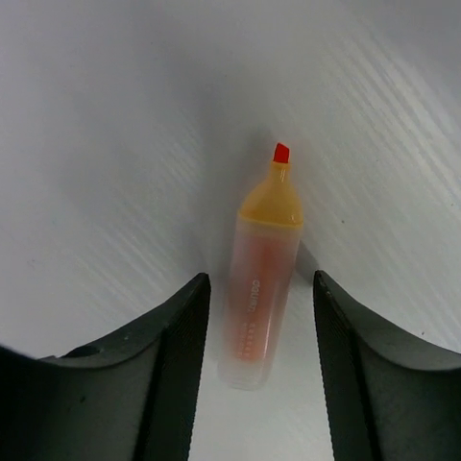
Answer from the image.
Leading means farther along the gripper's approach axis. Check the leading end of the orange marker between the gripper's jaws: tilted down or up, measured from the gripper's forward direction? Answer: up
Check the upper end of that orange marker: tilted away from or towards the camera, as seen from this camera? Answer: towards
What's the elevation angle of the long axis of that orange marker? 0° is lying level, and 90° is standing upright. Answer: 1 degree
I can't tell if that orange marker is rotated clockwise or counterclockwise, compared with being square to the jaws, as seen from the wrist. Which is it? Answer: clockwise
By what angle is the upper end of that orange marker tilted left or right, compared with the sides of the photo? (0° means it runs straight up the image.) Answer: 10 degrees right
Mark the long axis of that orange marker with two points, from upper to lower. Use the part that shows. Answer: column 284, row 144 and column 242, row 388
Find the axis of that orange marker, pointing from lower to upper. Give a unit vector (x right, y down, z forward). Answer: [0.12, -0.92, -0.37]
